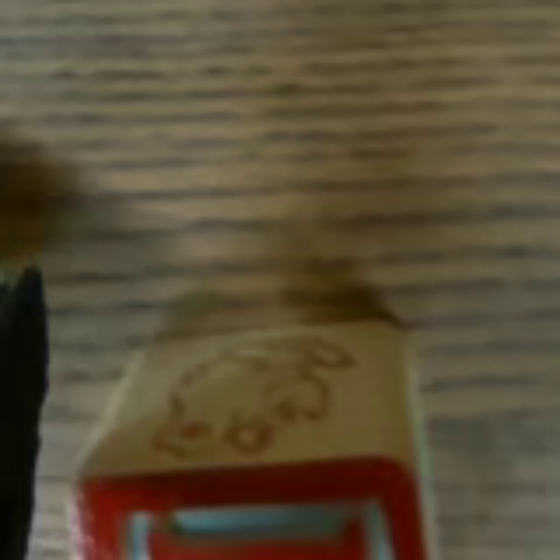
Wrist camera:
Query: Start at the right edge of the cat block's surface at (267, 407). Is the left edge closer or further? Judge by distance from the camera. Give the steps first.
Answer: Normal (right, down, forward): [-0.07, -0.94, -0.32]
Result: Further
